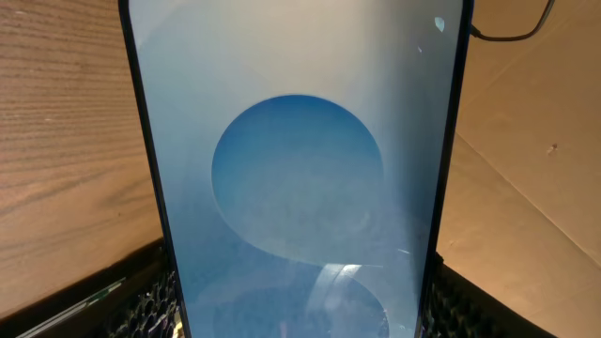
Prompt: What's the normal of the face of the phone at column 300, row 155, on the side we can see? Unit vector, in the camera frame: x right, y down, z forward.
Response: [0.00, 0.30, -0.95]

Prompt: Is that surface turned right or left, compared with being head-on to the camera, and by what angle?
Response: 0 degrees

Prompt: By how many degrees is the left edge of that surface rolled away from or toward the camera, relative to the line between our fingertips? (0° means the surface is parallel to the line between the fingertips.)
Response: 0 degrees

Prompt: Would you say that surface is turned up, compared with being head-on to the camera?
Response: no

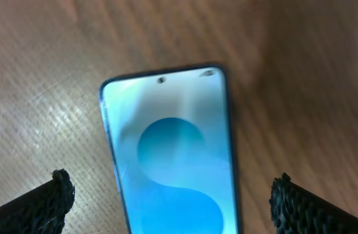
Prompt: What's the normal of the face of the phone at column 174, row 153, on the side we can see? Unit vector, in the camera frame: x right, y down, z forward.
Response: [0.07, 0.18, -0.98]

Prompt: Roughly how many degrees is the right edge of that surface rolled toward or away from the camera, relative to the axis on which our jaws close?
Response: 2 degrees away

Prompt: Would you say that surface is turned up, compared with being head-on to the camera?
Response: no

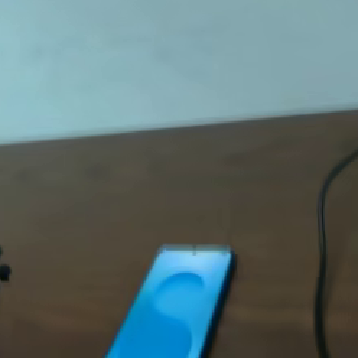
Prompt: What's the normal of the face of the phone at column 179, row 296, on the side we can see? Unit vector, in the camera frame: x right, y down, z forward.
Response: [-0.25, -0.82, -0.51]

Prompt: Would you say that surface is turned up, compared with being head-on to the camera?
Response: yes

